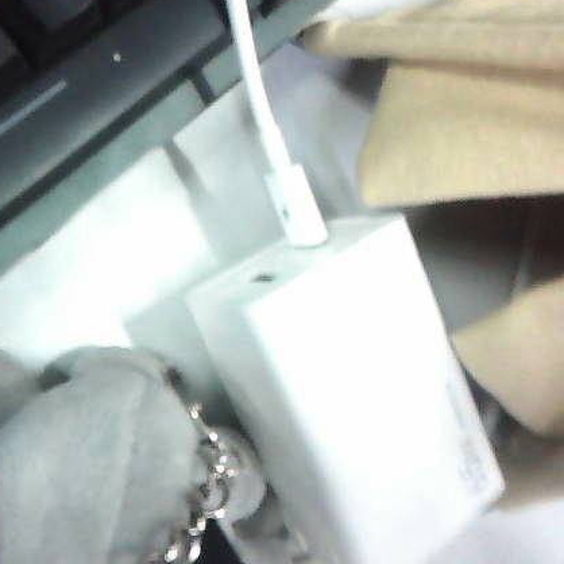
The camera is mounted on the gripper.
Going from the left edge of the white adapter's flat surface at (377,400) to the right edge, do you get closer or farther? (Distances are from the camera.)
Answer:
farther
